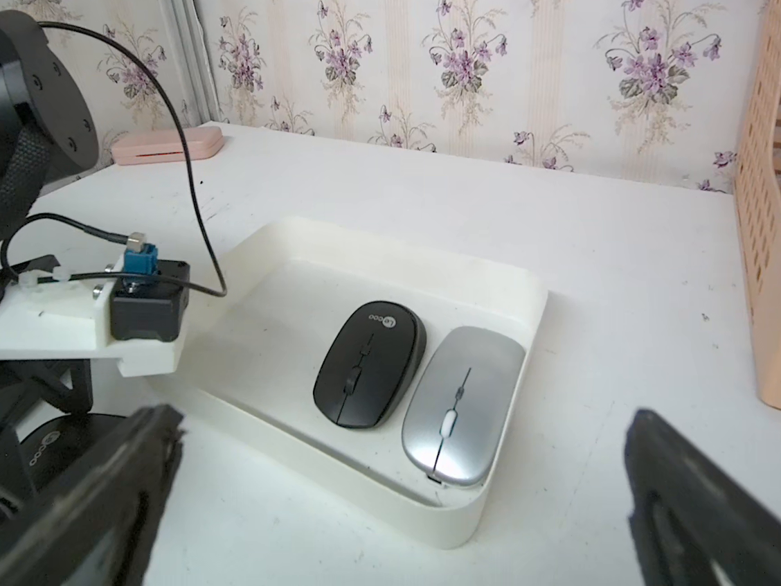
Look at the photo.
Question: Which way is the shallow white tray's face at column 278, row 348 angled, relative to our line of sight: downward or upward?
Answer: Up.

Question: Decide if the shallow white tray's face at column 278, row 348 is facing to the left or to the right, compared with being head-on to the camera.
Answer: Left.

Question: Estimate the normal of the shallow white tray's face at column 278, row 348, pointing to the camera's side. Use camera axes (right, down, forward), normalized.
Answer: (-0.09, -0.78, -0.62)

